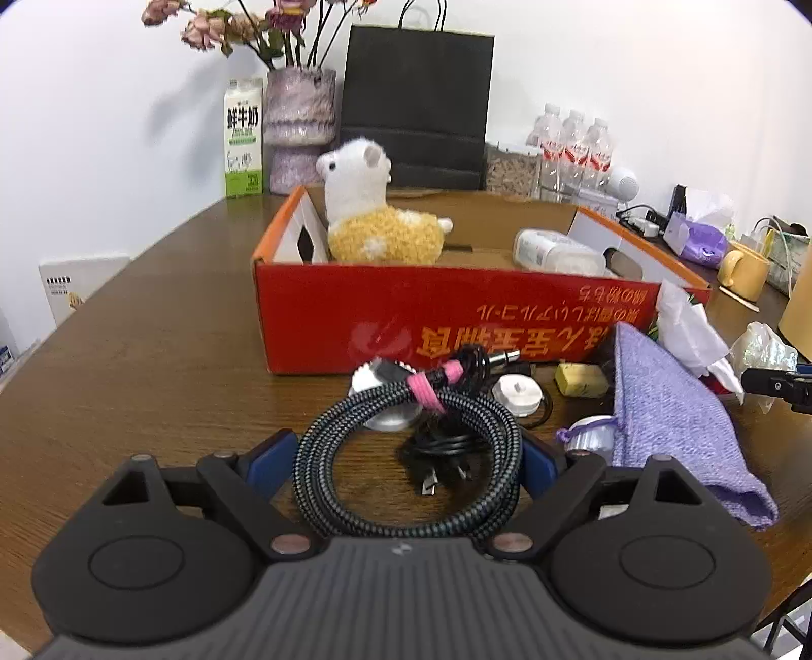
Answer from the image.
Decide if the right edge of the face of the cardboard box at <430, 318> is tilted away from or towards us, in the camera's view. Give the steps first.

Normal (right, down, forward): (0.13, 0.58, -0.81)
Result: Away

